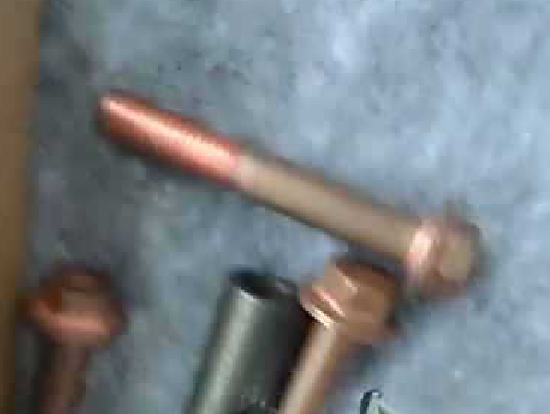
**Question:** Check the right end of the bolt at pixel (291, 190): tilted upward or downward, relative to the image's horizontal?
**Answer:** down

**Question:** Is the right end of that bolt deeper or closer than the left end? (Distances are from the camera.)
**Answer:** closer

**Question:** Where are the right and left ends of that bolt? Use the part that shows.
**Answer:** (473, 269) and (99, 107)

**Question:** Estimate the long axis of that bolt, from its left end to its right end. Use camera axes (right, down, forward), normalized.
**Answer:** (0.90, 0.38, -0.20)

